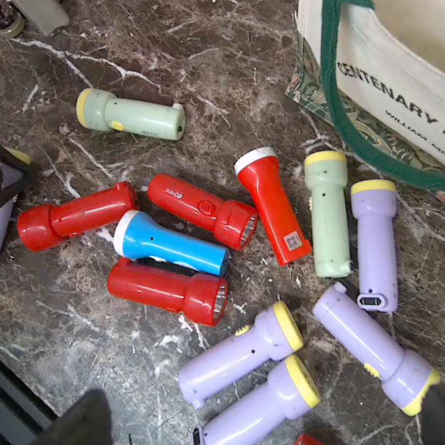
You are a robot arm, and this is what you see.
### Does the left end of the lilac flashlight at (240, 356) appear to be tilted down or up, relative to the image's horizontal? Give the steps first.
Ends: left (181, 392); right (295, 322)
Result: Down.

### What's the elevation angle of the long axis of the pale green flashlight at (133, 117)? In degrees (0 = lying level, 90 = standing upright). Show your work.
Ends: right (184, 127); left (76, 106)
Axis, left to right (right, down, forward): (0.97, 0.19, -0.15)
Up: (-0.20, -0.24, -0.95)
Result: 6 degrees.

